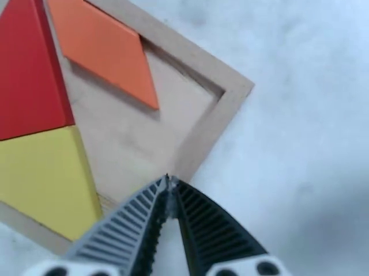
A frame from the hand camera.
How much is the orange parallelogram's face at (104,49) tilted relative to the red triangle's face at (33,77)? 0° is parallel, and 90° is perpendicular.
1 degree.
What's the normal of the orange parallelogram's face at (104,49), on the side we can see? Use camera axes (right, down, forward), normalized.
[-0.01, 0.21, -0.98]
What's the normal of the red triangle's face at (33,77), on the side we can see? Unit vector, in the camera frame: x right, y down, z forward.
[-0.01, 0.20, -0.98]
